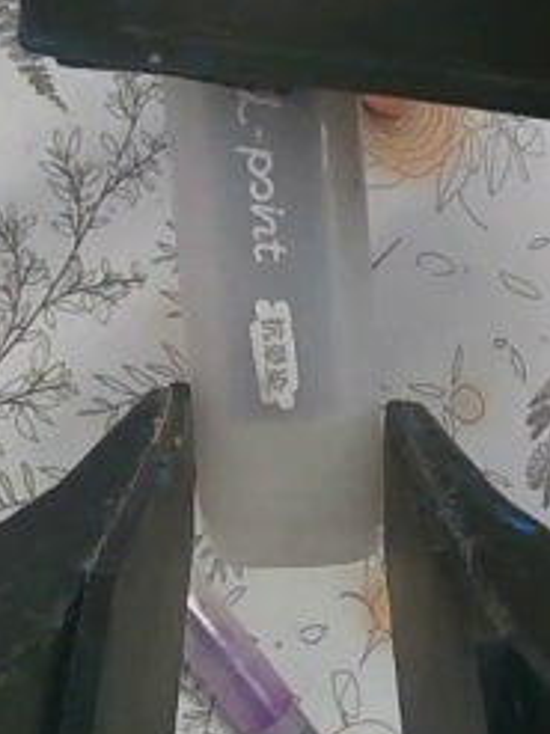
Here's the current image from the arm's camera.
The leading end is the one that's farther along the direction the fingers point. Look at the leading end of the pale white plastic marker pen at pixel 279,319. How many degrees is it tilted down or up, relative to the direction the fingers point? 38° up
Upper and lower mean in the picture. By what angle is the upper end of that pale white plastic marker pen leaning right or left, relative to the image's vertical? 3° left
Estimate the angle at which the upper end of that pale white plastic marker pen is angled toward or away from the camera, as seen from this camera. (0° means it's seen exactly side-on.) 0°
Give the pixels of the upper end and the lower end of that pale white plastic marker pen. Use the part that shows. 265,73 and 293,567
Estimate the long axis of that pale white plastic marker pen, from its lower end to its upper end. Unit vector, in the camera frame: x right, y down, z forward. (-0.06, -1.00, -0.03)
